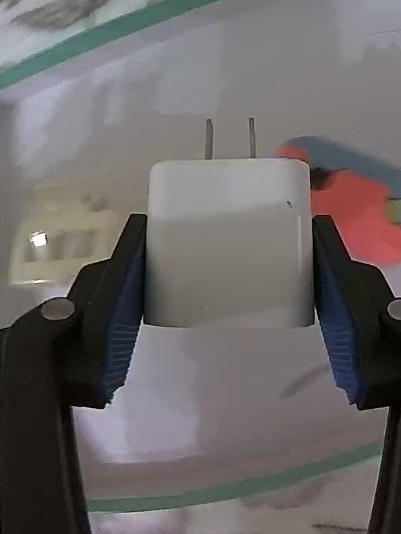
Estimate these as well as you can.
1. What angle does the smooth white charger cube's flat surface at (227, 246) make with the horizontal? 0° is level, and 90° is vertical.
7 degrees
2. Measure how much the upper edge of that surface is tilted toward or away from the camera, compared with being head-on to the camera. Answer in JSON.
{"direction": "toward", "degrees": 1}
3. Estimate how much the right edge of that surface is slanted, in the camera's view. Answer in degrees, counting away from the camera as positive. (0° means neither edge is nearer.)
-8
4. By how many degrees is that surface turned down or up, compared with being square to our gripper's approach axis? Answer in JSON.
{"direction": "up", "degrees": 32}
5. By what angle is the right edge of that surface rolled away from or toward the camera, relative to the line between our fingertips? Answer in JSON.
{"direction": "toward", "degrees": 9}
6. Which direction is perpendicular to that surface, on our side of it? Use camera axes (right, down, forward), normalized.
[-0.20, 0.06, -0.98]
